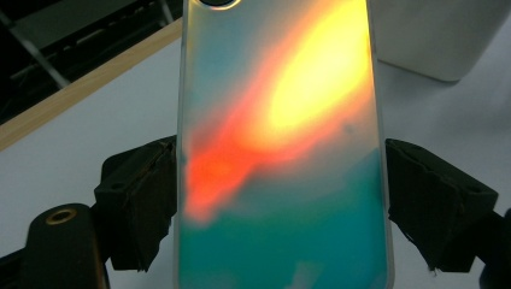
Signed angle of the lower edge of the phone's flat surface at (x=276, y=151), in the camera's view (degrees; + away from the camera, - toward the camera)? -6
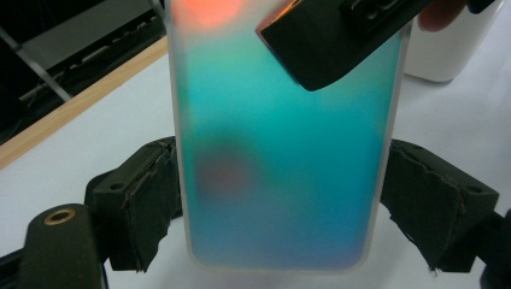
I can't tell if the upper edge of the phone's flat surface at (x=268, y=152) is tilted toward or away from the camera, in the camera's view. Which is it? toward the camera
